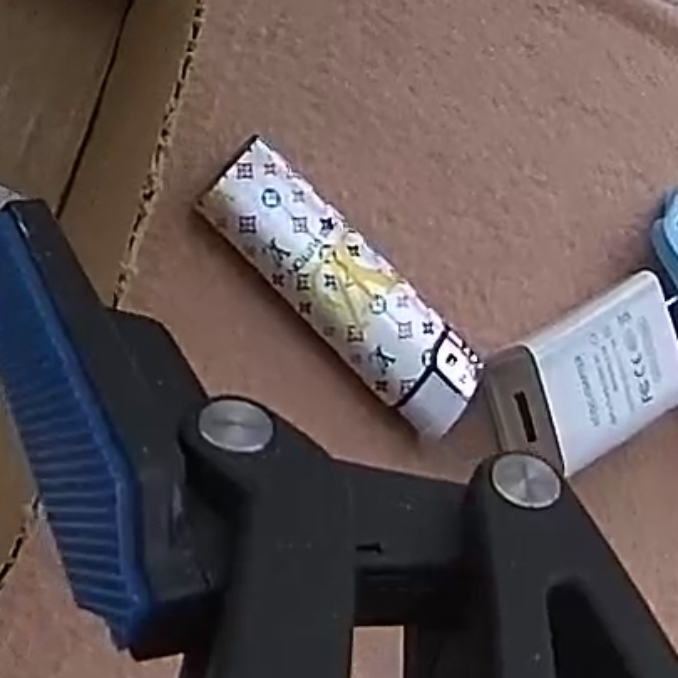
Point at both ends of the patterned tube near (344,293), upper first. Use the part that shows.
(222,170) and (461,417)

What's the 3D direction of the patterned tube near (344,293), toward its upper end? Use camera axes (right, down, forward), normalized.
[-0.69, -0.69, -0.20]

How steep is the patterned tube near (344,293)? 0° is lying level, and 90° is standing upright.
0 degrees

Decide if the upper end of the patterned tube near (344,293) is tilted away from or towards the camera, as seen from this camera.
towards

